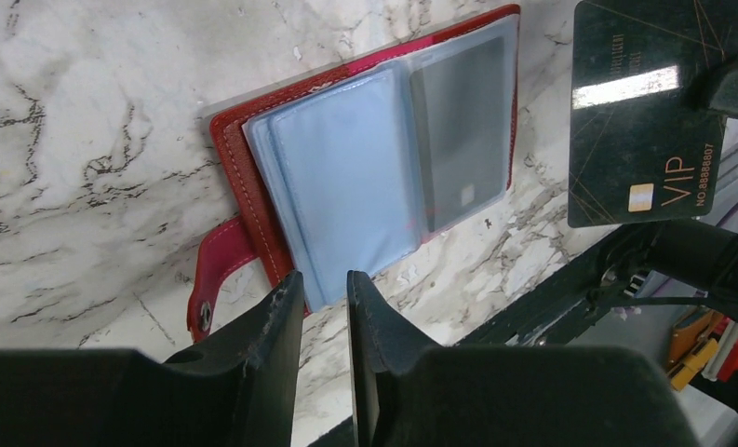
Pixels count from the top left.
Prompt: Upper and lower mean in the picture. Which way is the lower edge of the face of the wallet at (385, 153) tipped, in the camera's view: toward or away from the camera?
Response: away

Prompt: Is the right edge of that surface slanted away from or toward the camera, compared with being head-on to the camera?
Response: away

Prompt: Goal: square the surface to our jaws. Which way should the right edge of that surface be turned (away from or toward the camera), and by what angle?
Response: turn it 31° toward the camera

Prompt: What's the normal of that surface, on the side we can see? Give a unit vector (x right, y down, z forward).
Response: [0.57, 0.39, -0.73]

